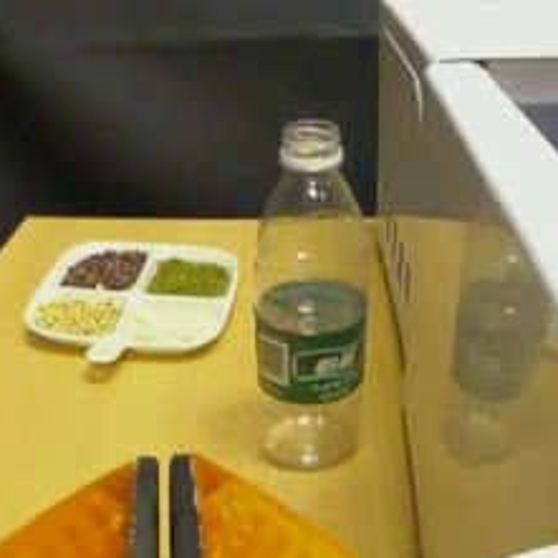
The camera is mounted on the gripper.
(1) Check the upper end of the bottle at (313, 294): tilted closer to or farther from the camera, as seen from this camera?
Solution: closer to the camera
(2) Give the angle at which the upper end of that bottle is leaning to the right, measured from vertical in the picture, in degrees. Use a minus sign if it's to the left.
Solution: 0
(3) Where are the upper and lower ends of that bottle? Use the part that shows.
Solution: (310, 119) and (311, 468)
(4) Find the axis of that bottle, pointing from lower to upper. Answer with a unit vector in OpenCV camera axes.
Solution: [-0.02, -0.92, -0.39]
